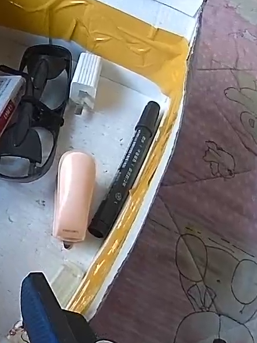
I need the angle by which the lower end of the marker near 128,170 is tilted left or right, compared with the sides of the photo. Left by 24°
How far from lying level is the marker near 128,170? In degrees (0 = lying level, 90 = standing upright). 1°
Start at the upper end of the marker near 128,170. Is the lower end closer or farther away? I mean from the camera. Closer
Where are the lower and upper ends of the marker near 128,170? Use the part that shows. 96,237 and 156,102
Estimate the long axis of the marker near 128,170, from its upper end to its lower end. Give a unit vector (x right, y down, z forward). [-0.36, 0.76, -0.55]
